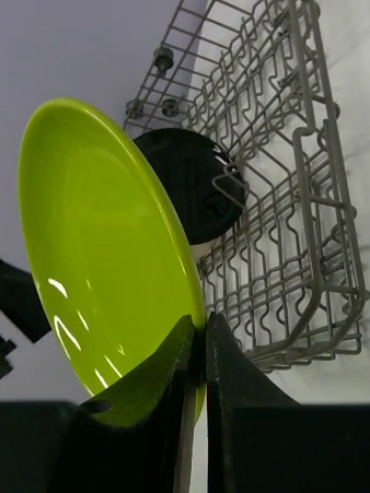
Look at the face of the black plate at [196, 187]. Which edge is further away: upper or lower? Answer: upper
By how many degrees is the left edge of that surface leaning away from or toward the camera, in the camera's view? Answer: toward by 3 degrees
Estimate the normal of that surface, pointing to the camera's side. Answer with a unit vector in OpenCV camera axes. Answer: (0.02, -0.26, -0.97)
